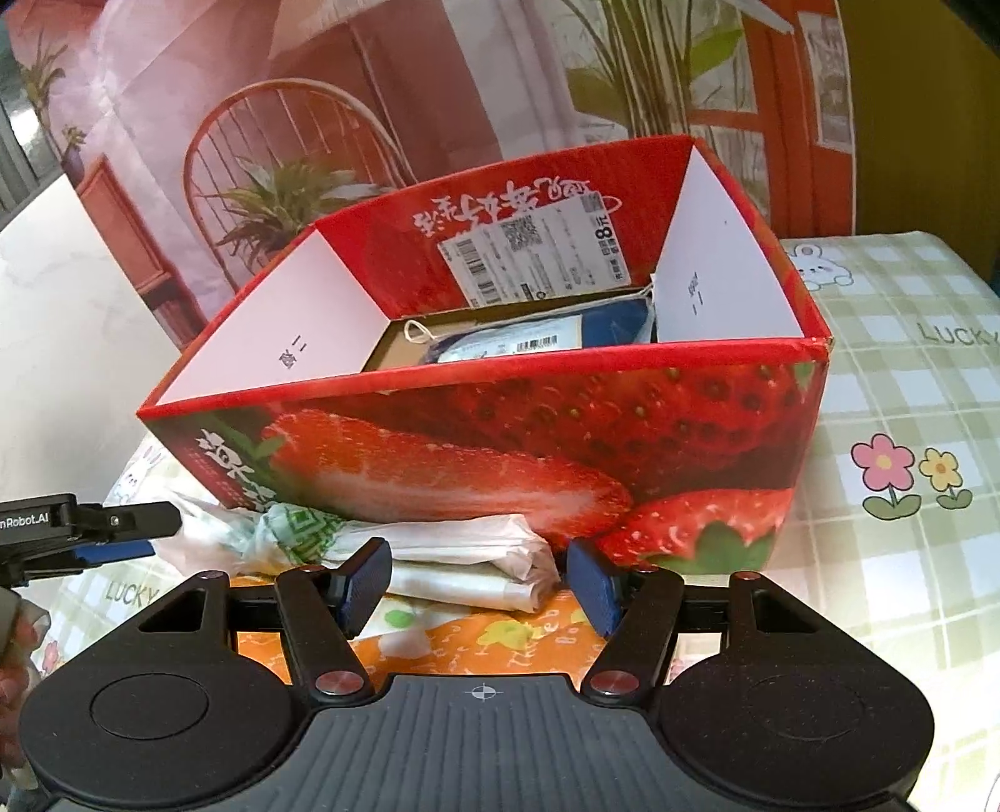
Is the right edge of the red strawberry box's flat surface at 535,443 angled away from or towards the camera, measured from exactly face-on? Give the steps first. Normal (right, down, forward): (-0.22, 0.71, -0.67)
Result: Towards the camera
